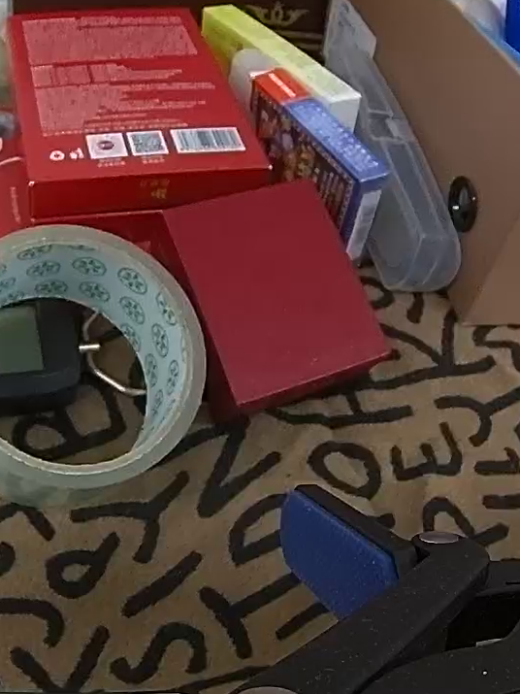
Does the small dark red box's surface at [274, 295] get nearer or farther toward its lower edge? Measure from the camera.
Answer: nearer
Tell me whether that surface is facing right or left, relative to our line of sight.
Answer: right
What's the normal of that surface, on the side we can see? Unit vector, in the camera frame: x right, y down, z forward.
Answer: (0.29, -0.32, -0.90)
